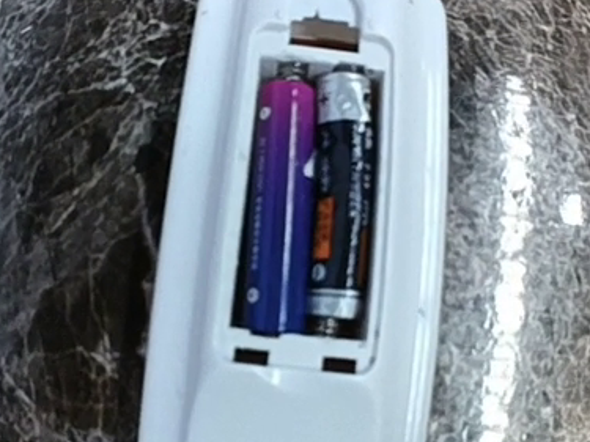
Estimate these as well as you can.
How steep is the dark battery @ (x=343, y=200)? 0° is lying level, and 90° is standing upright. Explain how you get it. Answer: Ends: lower (x=338, y=335); upper (x=344, y=65)
Axis, upper to lower (right, down, forward): (-0.04, 0.98, -0.19)
Up: (0.06, -0.19, -0.98)
Result: 0 degrees.
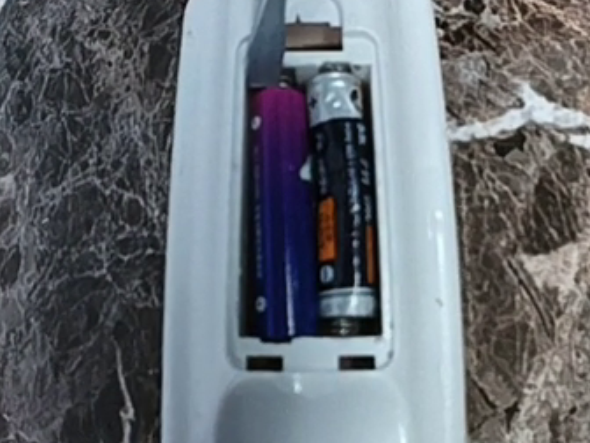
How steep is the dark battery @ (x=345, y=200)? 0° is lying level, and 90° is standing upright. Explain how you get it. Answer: Ends: upper (x=338, y=65); lower (x=351, y=335)
Axis, lower to upper (right, down, forward): (-0.02, -0.97, 0.25)
Up: (-0.31, -0.10, -0.95)
Result: 8 degrees.
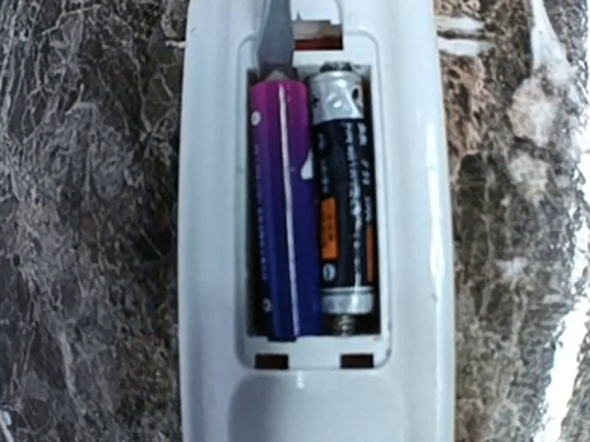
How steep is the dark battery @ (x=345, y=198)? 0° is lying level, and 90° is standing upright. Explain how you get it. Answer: Ends: upper (x=334, y=64); lower (x=354, y=332)
Axis, lower to upper (right, down, forward): (-0.06, -0.99, 0.09)
Up: (-0.21, 0.05, -0.98)
Result: 7 degrees.
